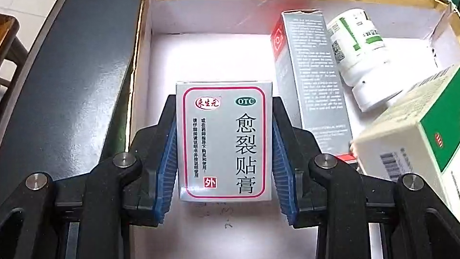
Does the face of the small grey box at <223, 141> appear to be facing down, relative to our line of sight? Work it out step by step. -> Normal (right, down, forward): [0.05, 0.11, -0.99]
Result: Yes.
